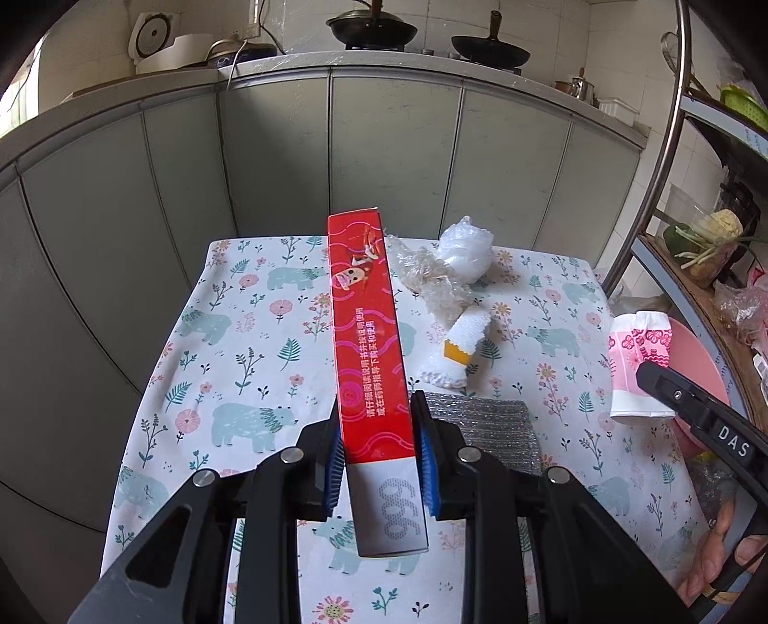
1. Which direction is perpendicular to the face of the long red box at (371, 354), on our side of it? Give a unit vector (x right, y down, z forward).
x=-0.03, y=-0.41, z=-0.91
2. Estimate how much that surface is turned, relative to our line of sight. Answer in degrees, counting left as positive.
4
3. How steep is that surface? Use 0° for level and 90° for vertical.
22°.
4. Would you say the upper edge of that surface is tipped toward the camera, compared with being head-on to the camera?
No.
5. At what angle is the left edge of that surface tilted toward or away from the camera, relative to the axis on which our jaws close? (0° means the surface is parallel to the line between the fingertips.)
Away by 3°.
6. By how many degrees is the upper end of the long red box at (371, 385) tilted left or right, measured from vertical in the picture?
Left by 6°.
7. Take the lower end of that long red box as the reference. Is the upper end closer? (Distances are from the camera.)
No.
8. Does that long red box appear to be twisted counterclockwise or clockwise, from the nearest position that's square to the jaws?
Counterclockwise.
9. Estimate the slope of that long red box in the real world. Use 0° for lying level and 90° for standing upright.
20°.
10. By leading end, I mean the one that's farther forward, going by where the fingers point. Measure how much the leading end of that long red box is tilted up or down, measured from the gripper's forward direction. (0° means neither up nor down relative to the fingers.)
Up by 52°.
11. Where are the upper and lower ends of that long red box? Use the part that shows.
(355, 210) and (392, 557)
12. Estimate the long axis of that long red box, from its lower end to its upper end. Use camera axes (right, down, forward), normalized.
x=-0.12, y=-0.90, z=0.43
